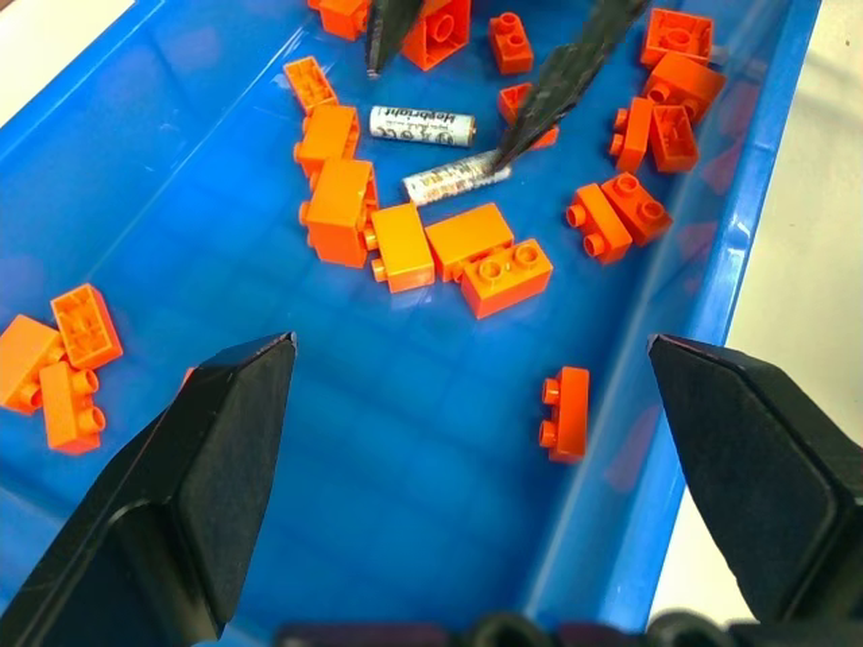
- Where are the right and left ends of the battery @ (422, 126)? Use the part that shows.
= (475, 131) and (369, 121)
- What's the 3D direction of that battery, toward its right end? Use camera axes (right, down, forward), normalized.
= (0.97, 0.17, -0.19)
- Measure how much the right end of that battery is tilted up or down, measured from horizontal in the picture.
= 6 deg down
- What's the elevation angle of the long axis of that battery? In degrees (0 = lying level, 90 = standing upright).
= 6 deg
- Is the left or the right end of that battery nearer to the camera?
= right
